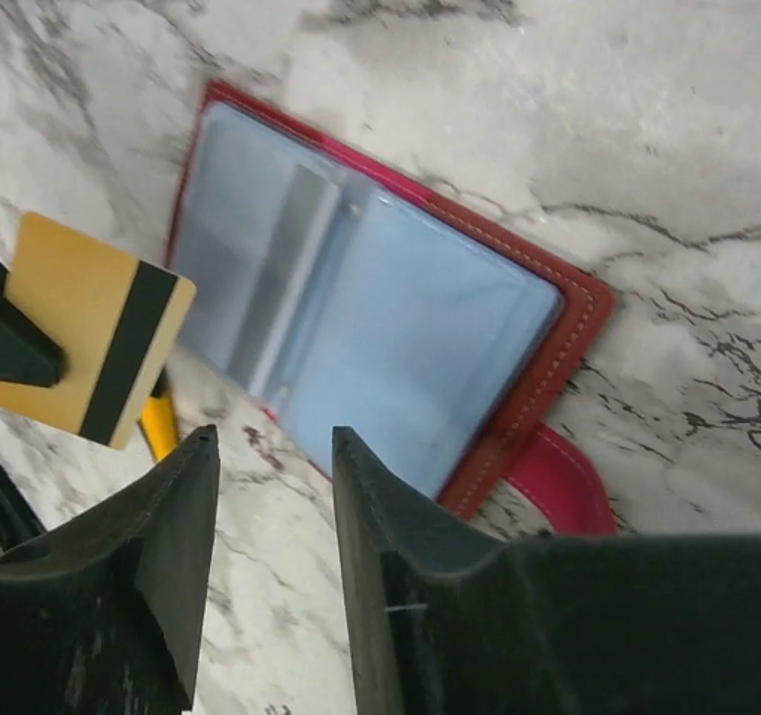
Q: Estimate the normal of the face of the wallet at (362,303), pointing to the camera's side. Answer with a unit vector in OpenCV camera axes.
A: [-0.55, 0.19, -0.81]
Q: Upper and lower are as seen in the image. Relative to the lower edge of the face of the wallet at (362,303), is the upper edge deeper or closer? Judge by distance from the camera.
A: Closer.
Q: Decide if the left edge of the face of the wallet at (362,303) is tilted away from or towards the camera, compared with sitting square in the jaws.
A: Away.
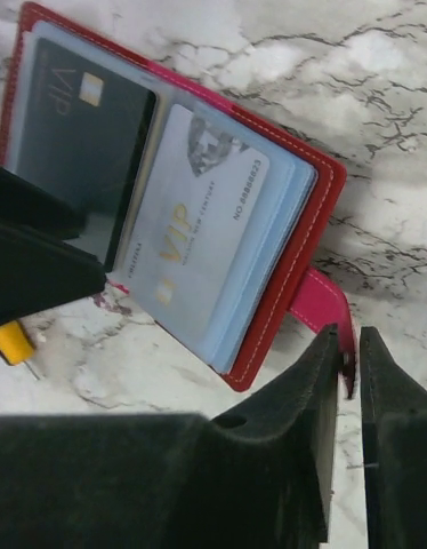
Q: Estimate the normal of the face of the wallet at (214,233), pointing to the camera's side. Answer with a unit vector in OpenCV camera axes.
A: [-0.66, 0.13, -0.74]
